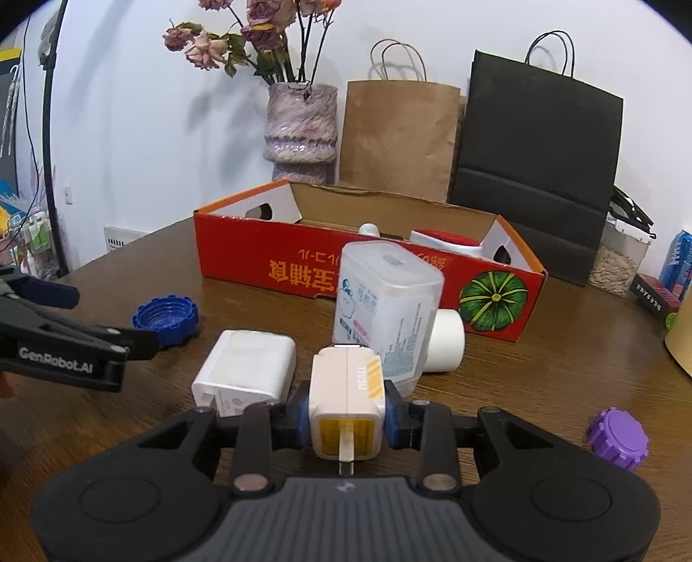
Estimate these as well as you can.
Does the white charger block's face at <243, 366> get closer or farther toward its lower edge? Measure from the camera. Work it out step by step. Normal (right, down, forward): (0.08, -0.88, -0.46)
Result: Closer
